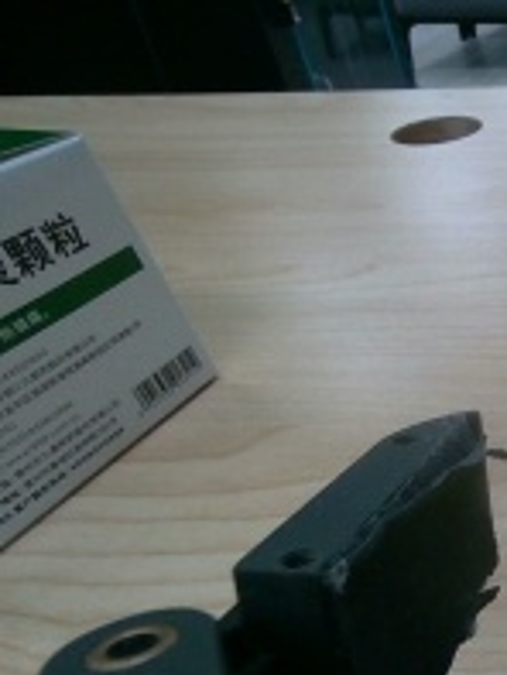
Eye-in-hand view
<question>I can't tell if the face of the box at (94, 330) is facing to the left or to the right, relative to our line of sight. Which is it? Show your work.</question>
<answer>Normal (right, down, forward): (0.72, 0.07, -0.70)
Result: Right</answer>
